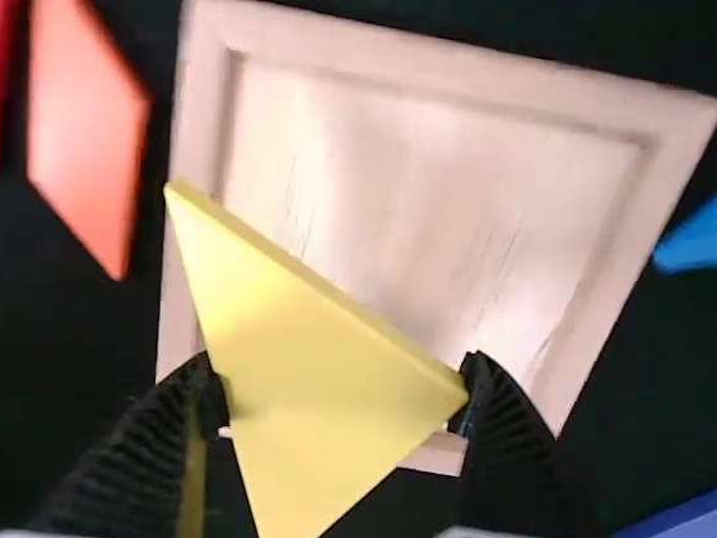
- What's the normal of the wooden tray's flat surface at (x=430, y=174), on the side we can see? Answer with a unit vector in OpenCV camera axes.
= (0.01, 0.42, -0.91)
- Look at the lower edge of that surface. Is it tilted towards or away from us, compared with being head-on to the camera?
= Away
